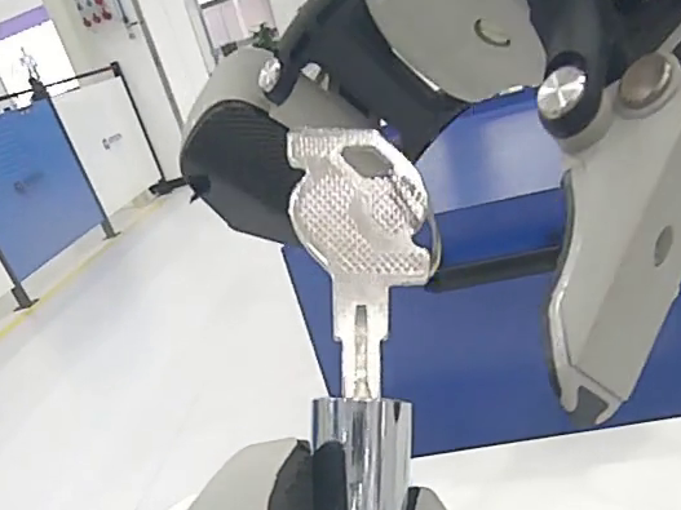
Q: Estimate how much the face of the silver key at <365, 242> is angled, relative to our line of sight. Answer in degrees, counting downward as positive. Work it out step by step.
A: Normal (right, down, forward): x=0.00, y=-0.12, z=-0.99
Result: -8
